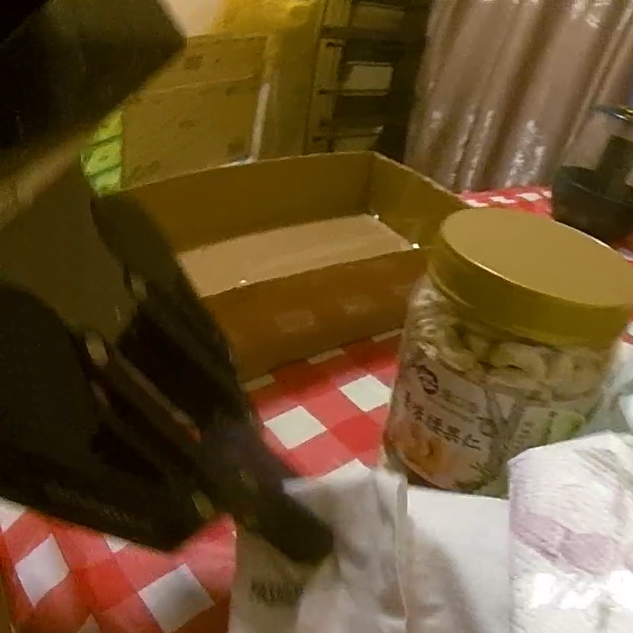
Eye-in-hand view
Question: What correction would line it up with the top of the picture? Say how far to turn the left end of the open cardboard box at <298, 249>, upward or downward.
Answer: Turn it up by 11°.

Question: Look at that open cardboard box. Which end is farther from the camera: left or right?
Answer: Right.

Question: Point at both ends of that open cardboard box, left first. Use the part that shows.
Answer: <183, 277> and <417, 230>

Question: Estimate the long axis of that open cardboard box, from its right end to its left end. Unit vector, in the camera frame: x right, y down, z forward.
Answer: x=-0.87, y=0.20, z=-0.44

